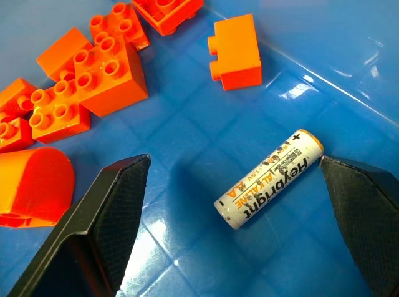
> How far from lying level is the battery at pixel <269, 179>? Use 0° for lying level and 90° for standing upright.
0°
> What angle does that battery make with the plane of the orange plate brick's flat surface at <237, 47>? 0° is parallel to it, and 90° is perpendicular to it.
1°
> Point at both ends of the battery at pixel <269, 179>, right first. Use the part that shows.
<314, 136> and <225, 219>
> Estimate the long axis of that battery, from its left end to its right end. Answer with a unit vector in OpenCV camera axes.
[0.74, -0.67, 0.06]
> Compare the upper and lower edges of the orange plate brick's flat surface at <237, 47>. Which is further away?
upper
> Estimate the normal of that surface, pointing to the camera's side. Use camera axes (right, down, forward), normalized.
[-0.20, -0.28, -0.94]
